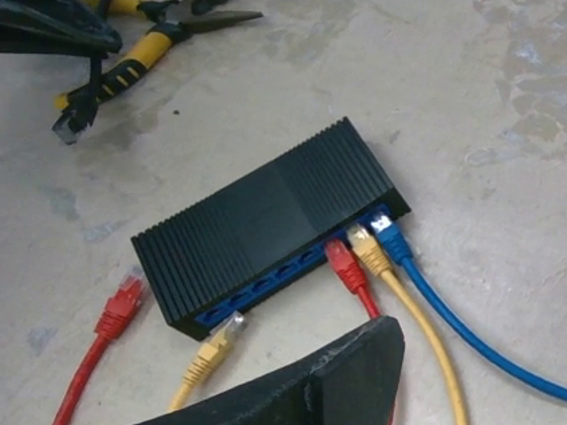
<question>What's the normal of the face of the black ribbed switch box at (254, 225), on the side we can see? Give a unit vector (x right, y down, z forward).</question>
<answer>x=-0.44, y=-0.46, z=-0.77</answer>
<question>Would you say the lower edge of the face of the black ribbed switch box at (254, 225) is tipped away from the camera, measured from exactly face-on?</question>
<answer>No.</answer>
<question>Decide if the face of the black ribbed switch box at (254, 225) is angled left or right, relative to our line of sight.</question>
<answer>Left.</answer>
